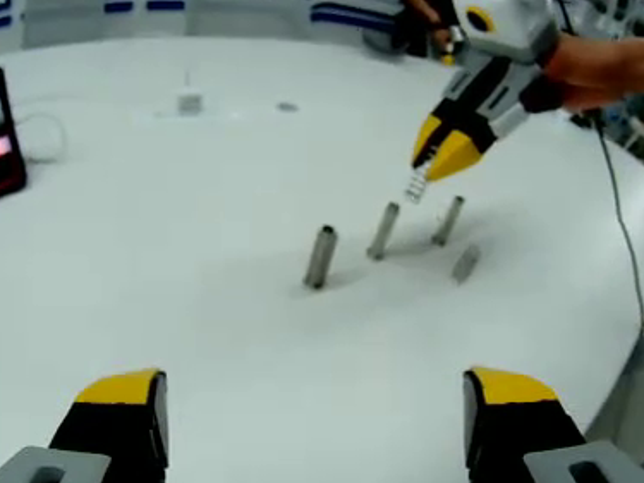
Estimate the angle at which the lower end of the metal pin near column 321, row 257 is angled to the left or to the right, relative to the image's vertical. Left by 16°
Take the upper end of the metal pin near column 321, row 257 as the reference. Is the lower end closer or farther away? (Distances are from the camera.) Farther away
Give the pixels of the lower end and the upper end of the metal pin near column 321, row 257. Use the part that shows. column 313, row 287 and column 330, row 226
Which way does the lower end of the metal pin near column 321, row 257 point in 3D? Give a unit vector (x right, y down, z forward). (-0.21, 0.76, 0.61)
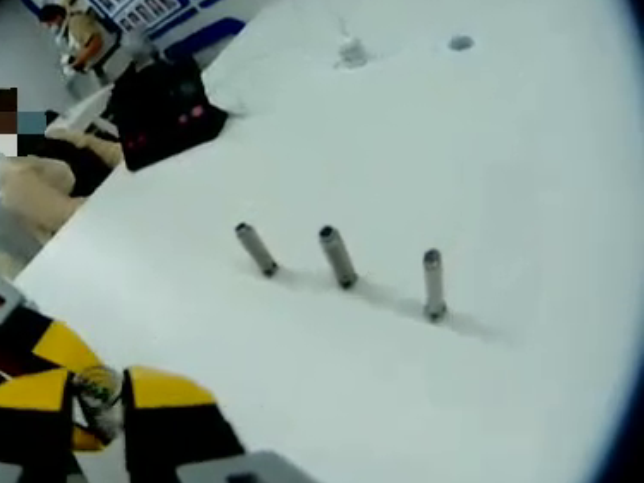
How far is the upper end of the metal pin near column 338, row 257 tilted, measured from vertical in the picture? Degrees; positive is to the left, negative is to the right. 23
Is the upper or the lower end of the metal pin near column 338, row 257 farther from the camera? Lower
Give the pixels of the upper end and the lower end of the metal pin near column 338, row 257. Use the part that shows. column 324, row 227 and column 350, row 287
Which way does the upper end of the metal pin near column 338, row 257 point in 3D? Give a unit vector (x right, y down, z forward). (-0.33, -0.63, -0.70)
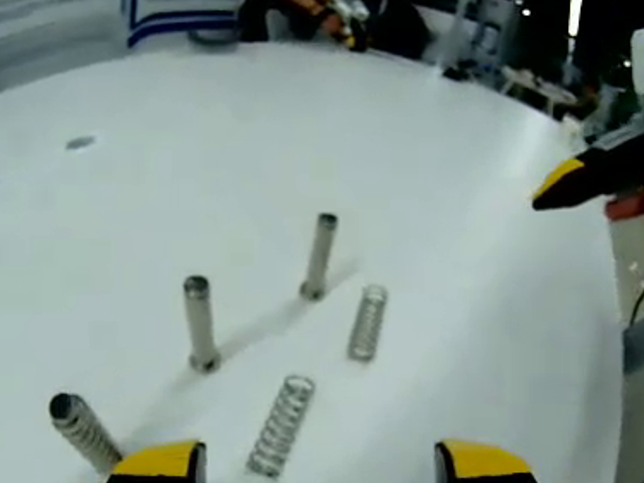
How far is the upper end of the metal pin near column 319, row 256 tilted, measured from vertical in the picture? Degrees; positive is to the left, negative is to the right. -11
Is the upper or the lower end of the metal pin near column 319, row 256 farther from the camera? Lower
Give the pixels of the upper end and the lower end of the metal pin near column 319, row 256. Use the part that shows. column 328, row 213 and column 311, row 300
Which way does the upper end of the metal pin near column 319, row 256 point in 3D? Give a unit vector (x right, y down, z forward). (0.15, -0.78, -0.60)
